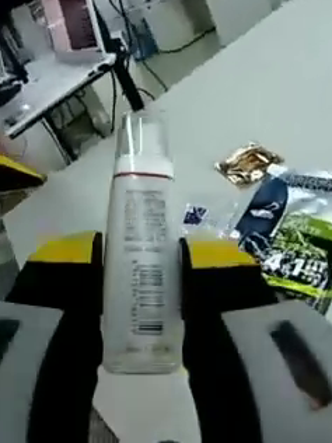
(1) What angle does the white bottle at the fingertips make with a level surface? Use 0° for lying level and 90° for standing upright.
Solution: 18 deg
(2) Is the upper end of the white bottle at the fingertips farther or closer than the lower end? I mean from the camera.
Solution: Farther
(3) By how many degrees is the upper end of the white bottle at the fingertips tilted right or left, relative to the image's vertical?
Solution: Left by 2 deg
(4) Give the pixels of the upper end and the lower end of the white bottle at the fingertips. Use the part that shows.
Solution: (139,114) and (147,373)
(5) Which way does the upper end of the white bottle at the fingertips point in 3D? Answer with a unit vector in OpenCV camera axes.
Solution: x=-0.07, y=-0.90, z=0.44
